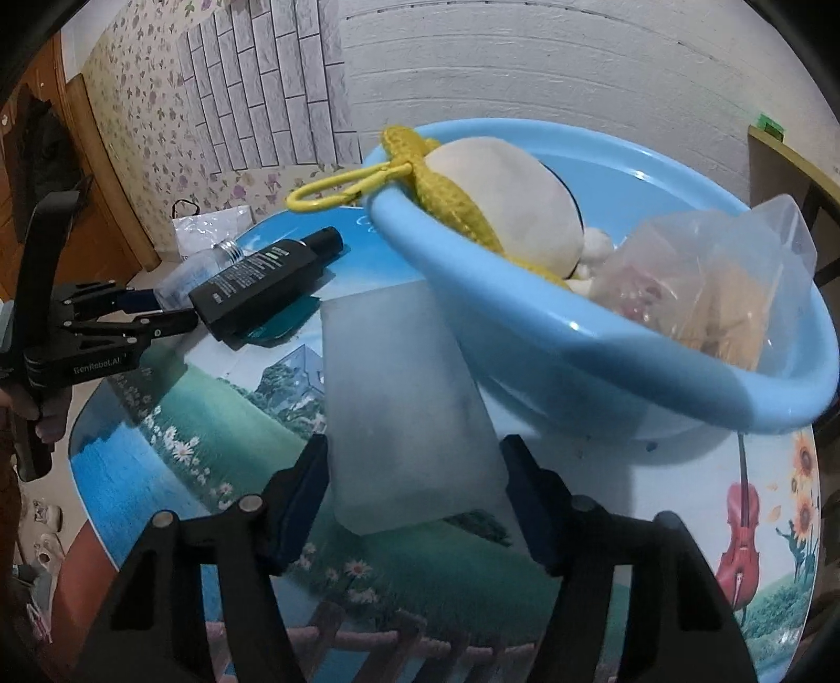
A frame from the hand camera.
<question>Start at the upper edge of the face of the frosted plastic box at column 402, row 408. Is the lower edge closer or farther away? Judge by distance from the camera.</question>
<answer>Closer</answer>
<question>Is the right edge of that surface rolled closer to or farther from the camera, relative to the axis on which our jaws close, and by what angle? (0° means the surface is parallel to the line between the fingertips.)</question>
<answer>Closer by 5 deg</answer>
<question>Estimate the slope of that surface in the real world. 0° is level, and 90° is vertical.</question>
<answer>1 deg</answer>
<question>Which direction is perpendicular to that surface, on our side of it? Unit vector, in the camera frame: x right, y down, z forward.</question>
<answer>(-0.07, -0.67, -0.74)</answer>
